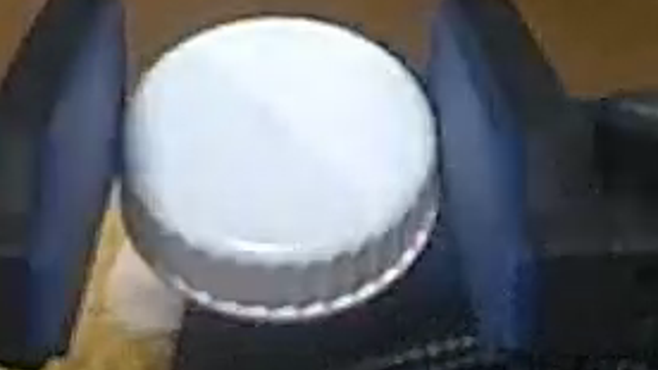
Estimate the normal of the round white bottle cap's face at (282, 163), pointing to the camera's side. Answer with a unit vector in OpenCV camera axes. [0.03, -0.55, -0.83]
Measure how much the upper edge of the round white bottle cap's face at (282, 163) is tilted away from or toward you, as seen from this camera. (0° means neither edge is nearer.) 34° away
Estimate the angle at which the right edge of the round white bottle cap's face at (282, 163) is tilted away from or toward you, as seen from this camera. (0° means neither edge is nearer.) 0°
